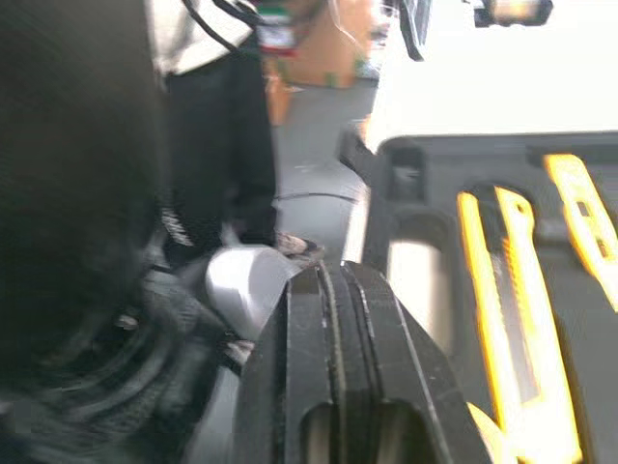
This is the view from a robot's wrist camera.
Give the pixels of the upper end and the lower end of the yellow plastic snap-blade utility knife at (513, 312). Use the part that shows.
(485, 184) and (546, 463)
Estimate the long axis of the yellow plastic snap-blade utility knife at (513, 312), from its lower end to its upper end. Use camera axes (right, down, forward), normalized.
x=0.18, y=-0.71, z=0.68
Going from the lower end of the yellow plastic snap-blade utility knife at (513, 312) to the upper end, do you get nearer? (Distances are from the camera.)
No
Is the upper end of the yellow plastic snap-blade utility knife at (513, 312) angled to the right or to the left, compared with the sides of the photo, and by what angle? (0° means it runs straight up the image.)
Left by 12 degrees
